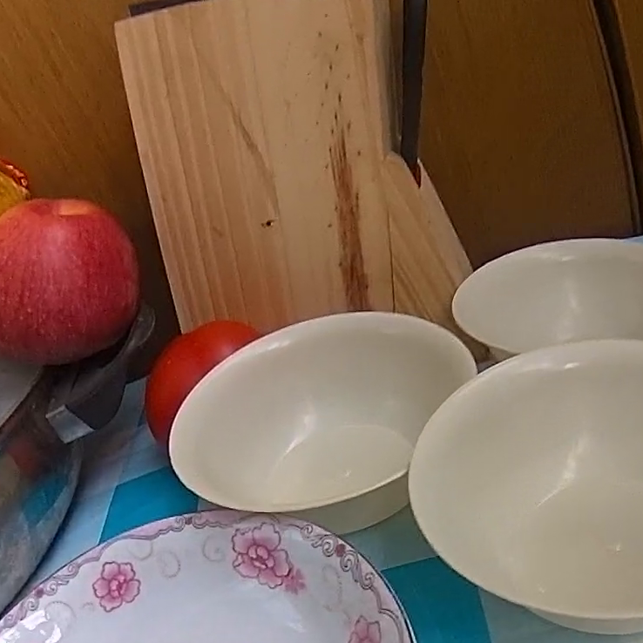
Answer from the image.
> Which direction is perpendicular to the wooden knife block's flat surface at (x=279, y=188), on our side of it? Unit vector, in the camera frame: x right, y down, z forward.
(-0.17, 0.45, -0.88)
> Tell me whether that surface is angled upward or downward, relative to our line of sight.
down
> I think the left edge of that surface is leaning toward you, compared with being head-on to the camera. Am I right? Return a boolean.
false
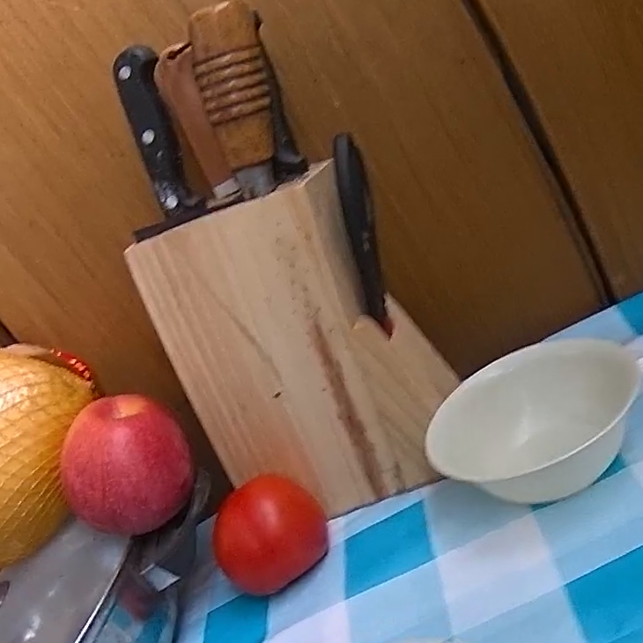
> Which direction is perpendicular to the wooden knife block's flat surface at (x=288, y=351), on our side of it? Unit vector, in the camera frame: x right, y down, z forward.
(-0.21, 0.41, -0.89)
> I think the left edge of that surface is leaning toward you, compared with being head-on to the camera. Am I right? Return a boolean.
false
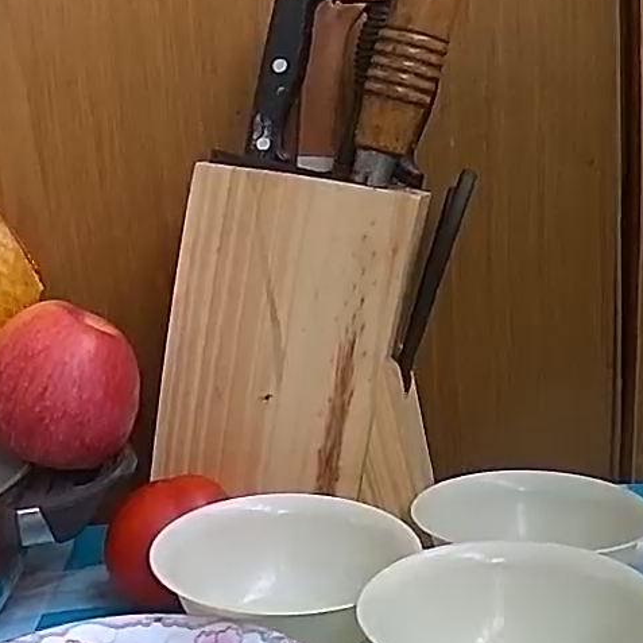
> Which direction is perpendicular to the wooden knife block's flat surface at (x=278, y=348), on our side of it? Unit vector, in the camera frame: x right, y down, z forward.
(-0.17, 0.14, -0.97)
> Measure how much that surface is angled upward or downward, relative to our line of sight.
10 degrees down
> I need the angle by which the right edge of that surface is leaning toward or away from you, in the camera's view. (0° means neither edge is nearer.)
12 degrees toward
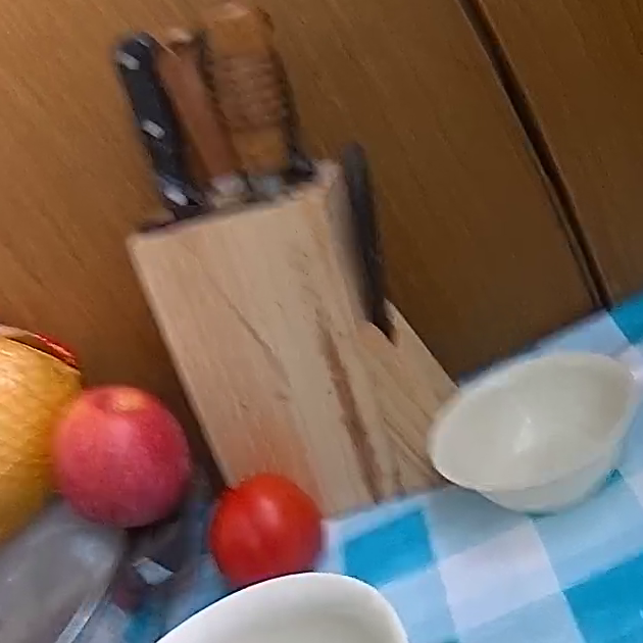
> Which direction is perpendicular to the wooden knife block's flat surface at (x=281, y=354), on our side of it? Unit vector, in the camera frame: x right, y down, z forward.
(-0.15, 0.43, -0.89)
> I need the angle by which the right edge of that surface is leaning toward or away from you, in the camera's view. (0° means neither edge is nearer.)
12 degrees toward
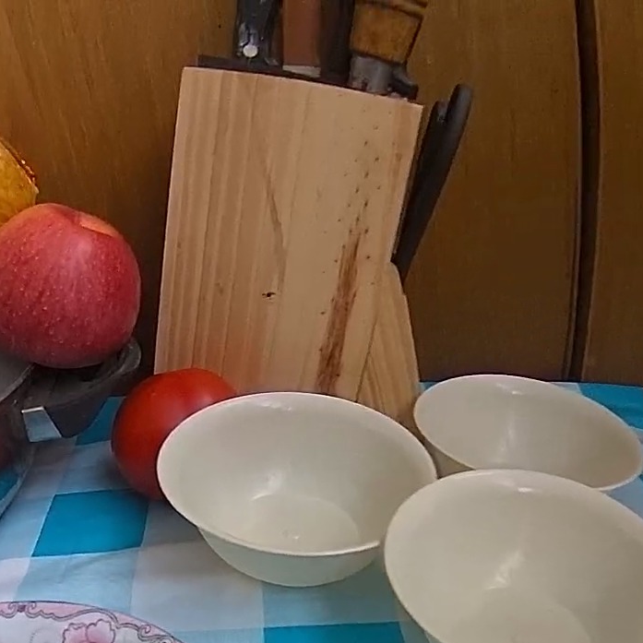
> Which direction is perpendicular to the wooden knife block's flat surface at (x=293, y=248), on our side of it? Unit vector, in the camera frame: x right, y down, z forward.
(-0.10, 0.31, -0.94)
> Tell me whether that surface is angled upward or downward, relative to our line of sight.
down
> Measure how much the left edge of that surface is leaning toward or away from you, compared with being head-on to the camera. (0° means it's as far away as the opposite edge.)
8 degrees away
